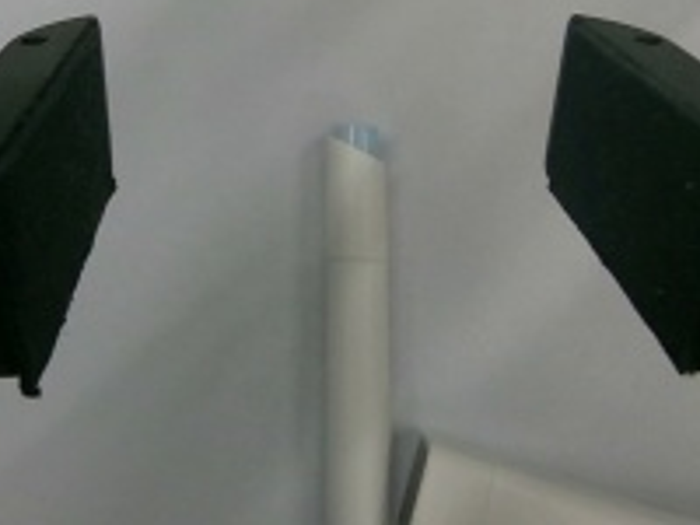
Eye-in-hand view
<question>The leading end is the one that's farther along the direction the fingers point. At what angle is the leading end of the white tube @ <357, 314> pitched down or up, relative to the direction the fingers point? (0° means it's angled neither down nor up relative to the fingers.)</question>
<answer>up by 59 deg</answer>
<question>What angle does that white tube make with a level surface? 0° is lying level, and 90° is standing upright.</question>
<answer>1 deg</answer>
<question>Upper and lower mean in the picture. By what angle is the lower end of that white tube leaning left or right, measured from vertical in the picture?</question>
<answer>0 deg</answer>
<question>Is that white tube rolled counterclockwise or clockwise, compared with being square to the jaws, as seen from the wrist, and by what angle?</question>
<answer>clockwise by 1 deg</answer>
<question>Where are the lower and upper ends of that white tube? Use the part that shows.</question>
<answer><358, 524> and <356, 127></answer>
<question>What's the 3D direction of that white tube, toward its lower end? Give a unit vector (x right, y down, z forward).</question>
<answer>(0.00, 1.00, -0.03)</answer>
